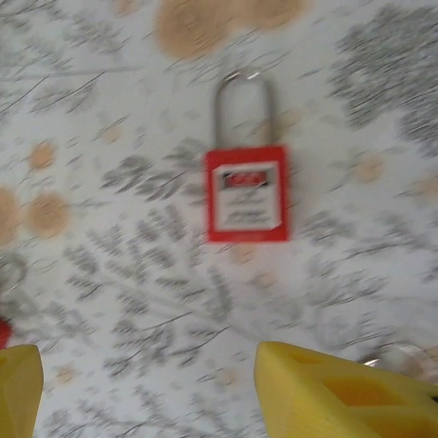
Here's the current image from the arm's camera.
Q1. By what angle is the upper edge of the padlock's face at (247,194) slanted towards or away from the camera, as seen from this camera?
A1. 5 degrees away

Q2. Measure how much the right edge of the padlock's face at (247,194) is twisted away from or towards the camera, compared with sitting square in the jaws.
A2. 19 degrees towards

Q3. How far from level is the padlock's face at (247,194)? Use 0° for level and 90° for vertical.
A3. 1 degree

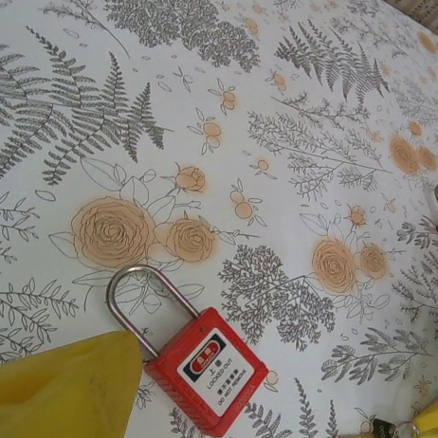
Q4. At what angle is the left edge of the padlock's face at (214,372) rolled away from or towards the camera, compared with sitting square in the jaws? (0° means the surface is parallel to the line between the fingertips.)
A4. 34 degrees towards

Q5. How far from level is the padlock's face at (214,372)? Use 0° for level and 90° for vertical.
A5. 0 degrees

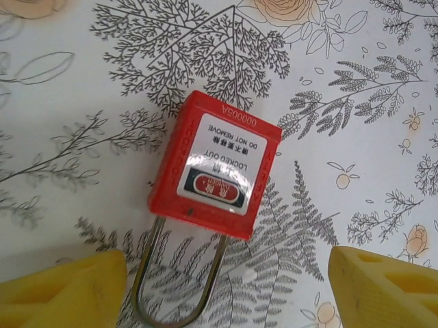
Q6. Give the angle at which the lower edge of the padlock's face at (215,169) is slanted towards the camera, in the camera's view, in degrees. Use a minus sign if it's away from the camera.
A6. -2

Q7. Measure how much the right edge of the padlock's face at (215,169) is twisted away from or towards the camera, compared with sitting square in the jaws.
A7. 21 degrees away

